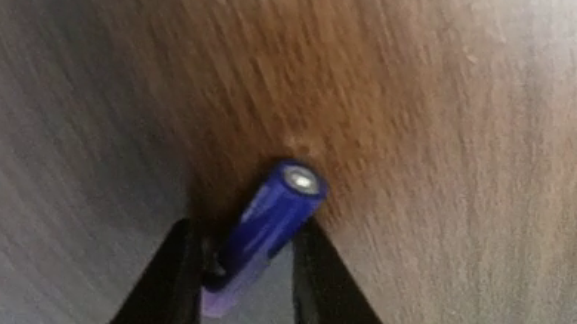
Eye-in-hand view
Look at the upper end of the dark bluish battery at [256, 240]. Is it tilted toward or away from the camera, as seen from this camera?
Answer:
toward
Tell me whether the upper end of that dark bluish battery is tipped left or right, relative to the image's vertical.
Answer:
right
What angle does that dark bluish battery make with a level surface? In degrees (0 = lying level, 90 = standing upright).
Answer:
1°
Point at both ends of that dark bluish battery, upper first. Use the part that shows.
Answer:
[309, 167] and [200, 312]
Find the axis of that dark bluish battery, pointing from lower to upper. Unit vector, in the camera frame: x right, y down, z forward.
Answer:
x=0.45, y=-0.70, z=-0.56
